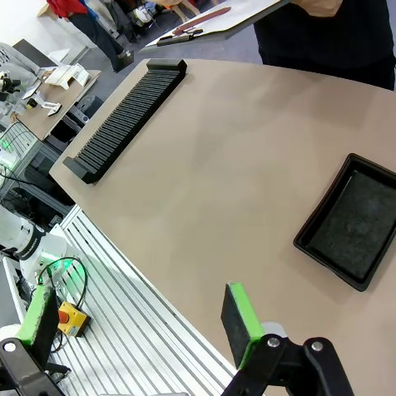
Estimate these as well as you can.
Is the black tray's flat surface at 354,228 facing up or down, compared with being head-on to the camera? Up
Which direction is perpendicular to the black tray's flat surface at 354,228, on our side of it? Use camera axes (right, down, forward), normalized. [-0.44, -0.52, -0.74]
